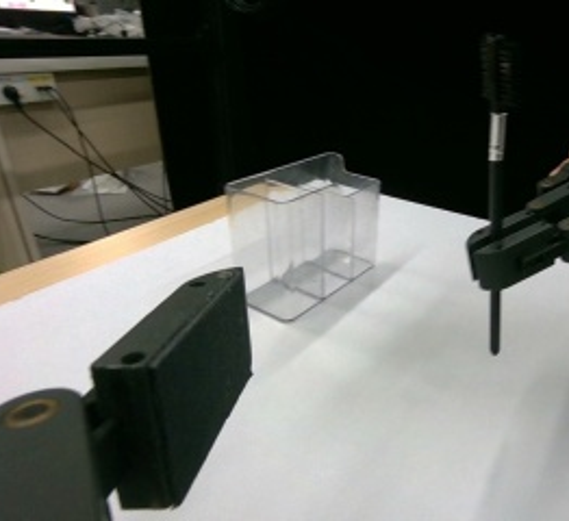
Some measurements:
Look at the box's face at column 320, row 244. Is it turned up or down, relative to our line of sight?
down
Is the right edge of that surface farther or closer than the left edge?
farther
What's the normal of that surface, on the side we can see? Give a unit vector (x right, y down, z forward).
[0.70, 0.32, -0.64]
